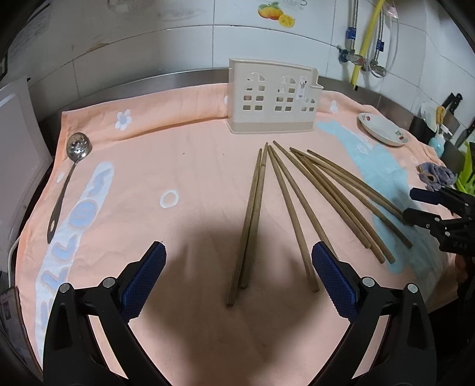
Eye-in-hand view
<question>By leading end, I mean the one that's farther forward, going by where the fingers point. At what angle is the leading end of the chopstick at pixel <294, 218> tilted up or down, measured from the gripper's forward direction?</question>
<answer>up by 31 deg</answer>
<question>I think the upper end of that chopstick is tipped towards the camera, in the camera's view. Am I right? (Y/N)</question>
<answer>N</answer>
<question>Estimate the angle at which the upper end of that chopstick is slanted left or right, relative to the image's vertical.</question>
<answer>left by 18 deg</answer>
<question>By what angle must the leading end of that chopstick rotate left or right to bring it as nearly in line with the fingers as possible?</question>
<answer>turn it right by 6 deg</answer>
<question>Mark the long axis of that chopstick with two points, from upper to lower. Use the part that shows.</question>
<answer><267, 146> and <315, 292></answer>
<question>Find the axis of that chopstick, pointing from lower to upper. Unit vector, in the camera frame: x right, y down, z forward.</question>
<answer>[-0.09, -0.73, 0.68]</answer>
